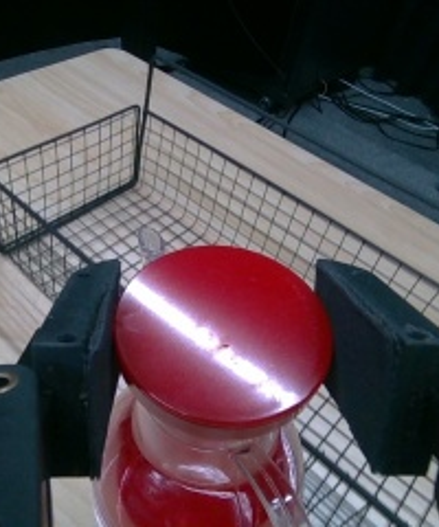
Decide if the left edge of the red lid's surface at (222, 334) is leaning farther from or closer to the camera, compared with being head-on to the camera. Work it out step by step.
Normal (right, down, forward): x=0.11, y=-0.66, z=-0.74
Result: closer to the camera

